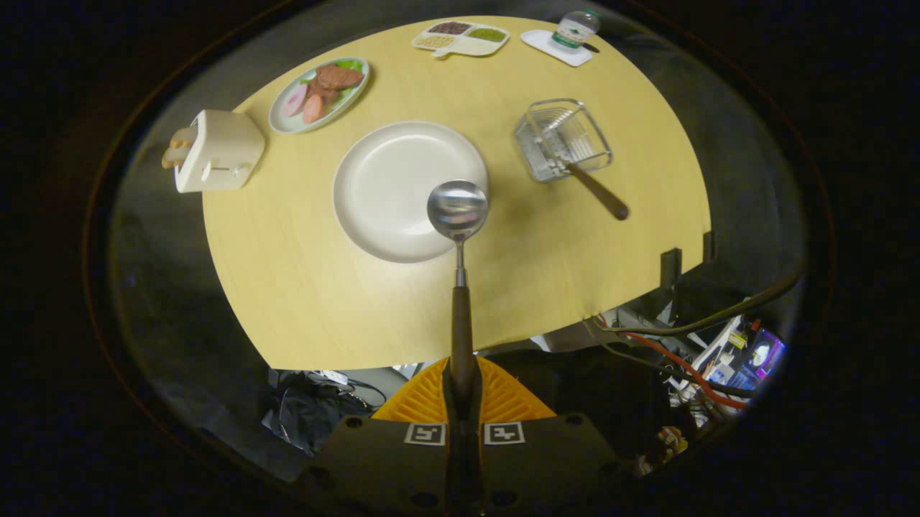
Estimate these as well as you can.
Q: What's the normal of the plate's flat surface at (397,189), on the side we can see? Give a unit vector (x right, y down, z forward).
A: (0.05, 0.20, -0.98)
